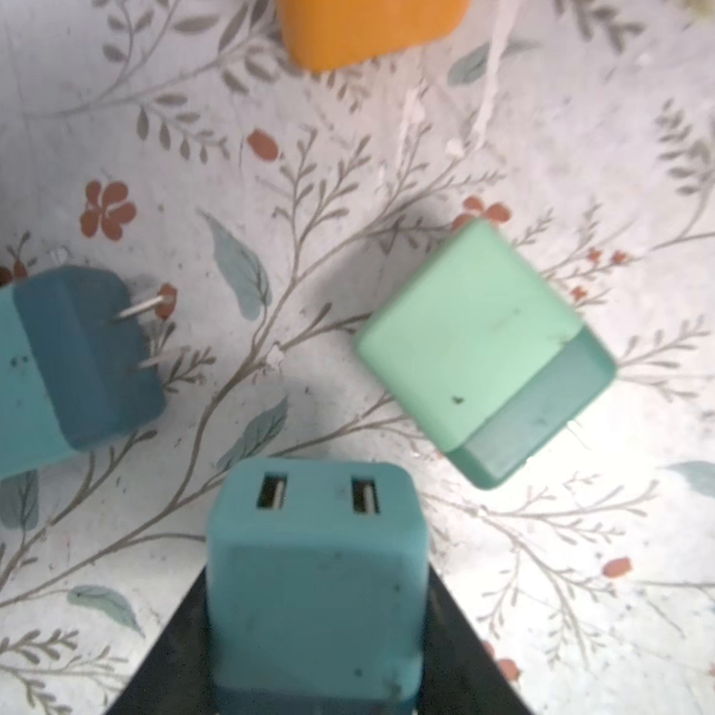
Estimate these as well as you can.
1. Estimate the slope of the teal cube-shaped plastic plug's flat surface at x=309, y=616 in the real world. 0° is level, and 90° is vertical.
6°
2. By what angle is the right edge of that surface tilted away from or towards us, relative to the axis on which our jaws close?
3° towards
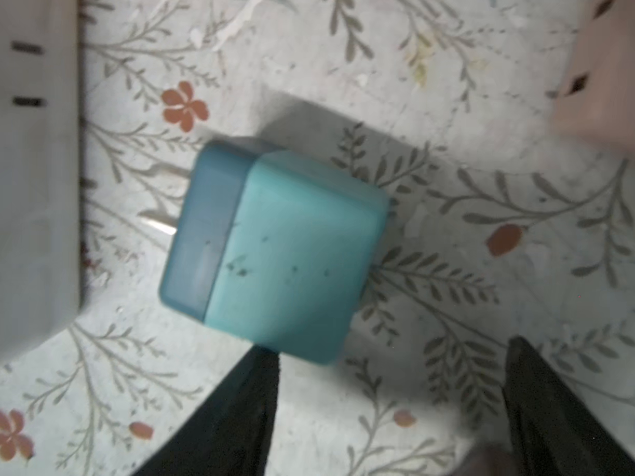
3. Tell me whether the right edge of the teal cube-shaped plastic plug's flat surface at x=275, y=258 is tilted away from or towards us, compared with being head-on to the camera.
towards
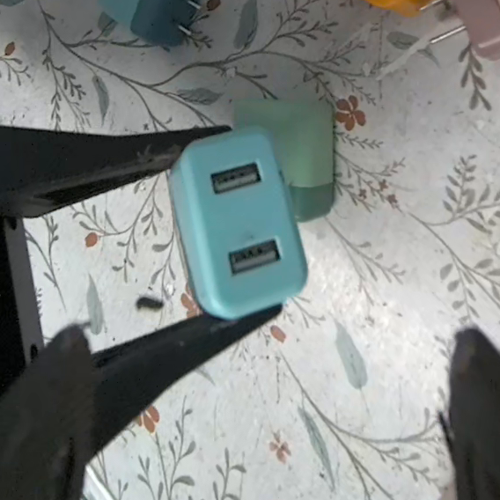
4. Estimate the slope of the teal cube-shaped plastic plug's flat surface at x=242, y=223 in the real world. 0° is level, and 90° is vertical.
47°
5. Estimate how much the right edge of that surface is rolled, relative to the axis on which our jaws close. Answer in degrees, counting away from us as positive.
13
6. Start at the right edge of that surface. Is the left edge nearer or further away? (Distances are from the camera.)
nearer
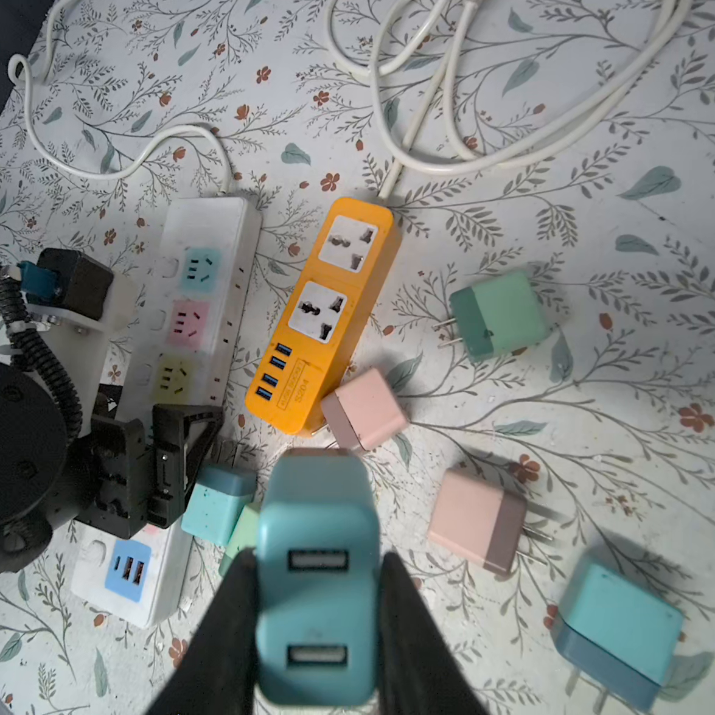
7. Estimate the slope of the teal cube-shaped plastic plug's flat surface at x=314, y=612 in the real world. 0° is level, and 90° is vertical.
24°
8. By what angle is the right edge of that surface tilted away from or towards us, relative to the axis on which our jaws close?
2° away
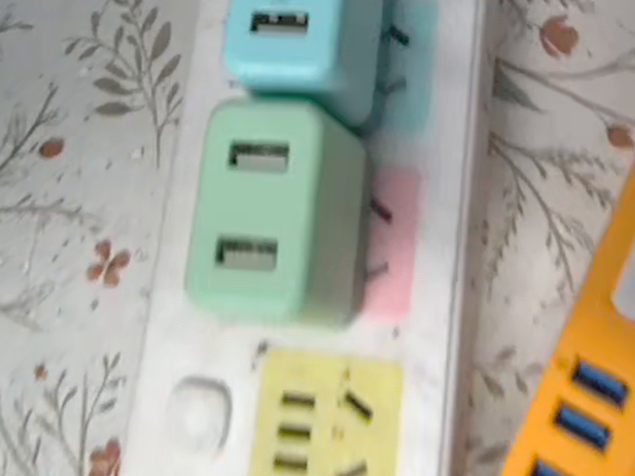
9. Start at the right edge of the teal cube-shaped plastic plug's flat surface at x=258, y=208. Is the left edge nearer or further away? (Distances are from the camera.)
further away
